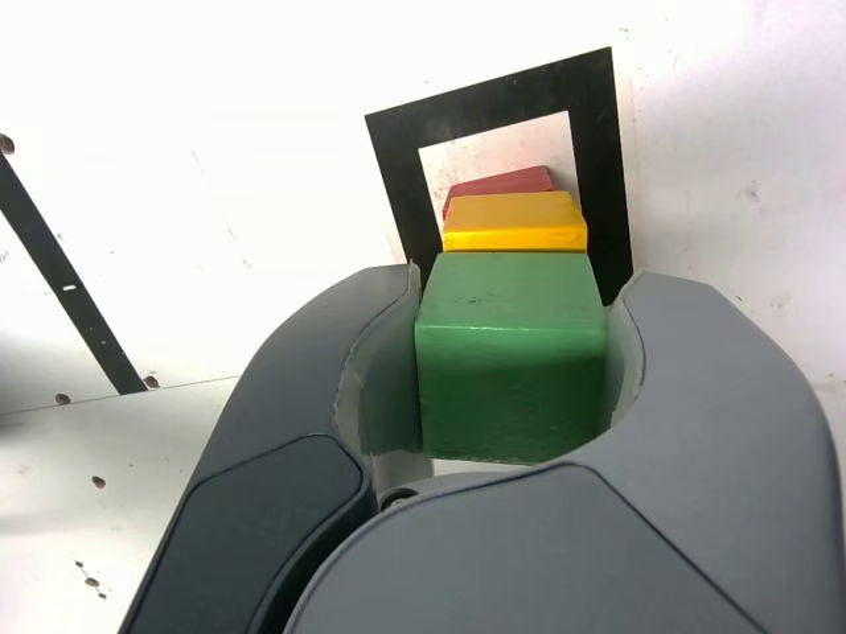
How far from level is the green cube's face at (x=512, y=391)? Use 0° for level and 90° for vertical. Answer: 3 degrees.
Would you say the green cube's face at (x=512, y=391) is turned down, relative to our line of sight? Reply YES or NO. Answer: YES
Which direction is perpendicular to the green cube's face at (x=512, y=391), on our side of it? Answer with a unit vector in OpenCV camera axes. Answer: x=-0.16, y=0.45, z=-0.88
